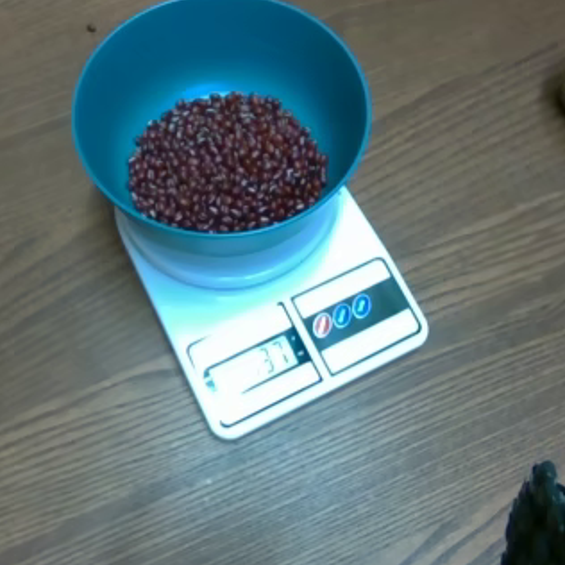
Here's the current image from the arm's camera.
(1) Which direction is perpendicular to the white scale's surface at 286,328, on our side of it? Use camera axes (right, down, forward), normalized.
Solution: x=0.10, y=-0.31, z=-0.95
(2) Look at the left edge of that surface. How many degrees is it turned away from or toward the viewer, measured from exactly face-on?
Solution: Toward by 7°
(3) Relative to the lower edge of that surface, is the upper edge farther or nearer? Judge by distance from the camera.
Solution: Farther
